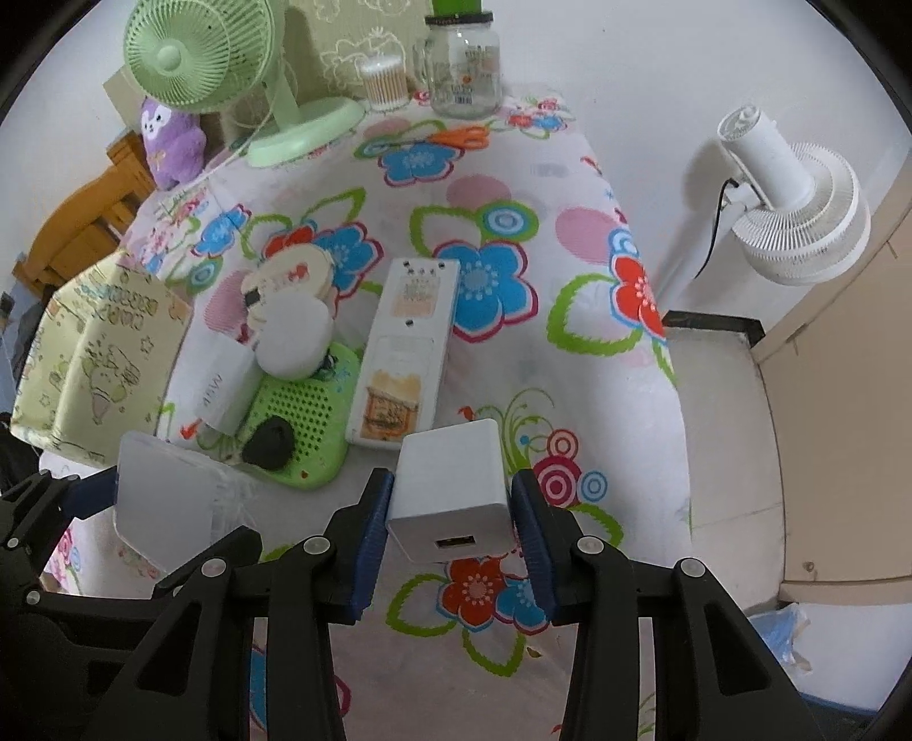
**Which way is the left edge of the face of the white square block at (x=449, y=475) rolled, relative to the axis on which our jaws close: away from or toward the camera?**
away

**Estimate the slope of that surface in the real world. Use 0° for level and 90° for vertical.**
40°

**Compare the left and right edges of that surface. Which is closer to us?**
the right edge

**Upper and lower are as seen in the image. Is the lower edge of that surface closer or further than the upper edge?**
closer

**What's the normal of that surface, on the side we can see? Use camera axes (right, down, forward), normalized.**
(-0.13, -0.90, -0.42)

